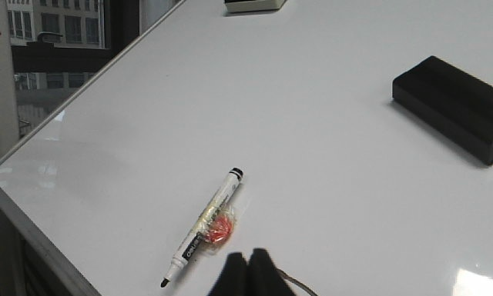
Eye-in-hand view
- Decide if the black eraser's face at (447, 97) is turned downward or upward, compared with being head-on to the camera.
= up
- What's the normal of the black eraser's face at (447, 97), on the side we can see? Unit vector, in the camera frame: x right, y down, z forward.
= (-0.38, -0.62, -0.69)
